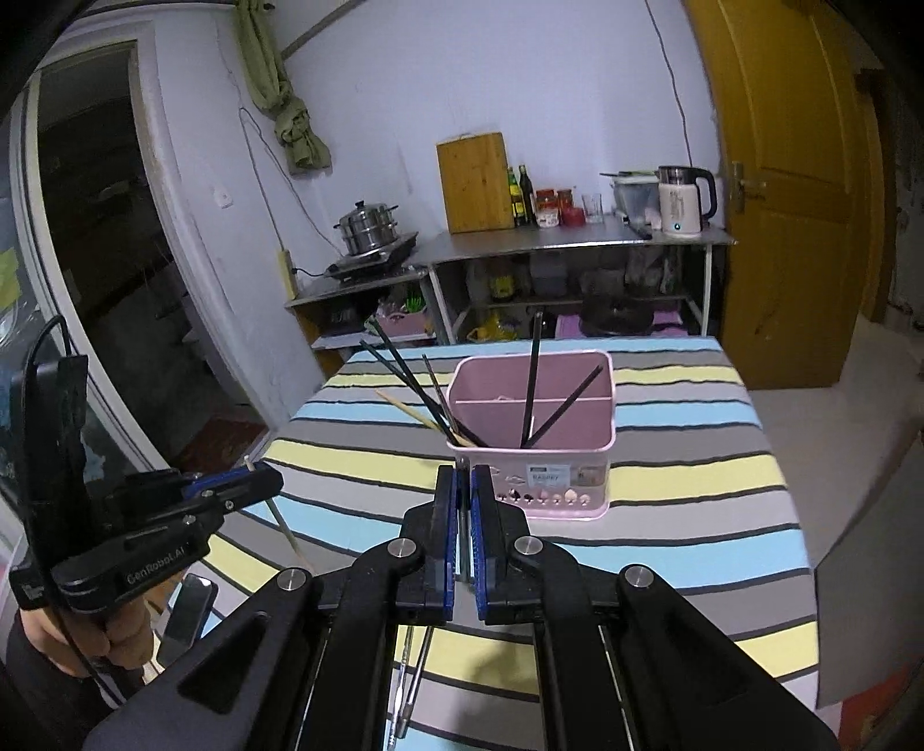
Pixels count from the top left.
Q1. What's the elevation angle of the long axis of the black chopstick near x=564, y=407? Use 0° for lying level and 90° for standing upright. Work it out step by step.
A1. Ends: upper x=602, y=364; lower x=524, y=448
Axis, lower to upper (right, down, forward): [0.71, -0.58, 0.40]
Up: [-0.25, -0.80, -0.55]
Result: 4 deg

